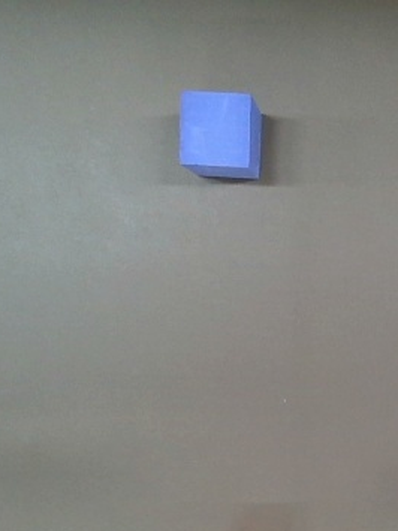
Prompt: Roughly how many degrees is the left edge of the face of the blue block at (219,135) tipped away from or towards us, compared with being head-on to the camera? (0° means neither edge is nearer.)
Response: away from us by 11°

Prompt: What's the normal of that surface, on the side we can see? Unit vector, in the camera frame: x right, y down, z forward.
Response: x=-0.22, y=0.00, z=-0.98

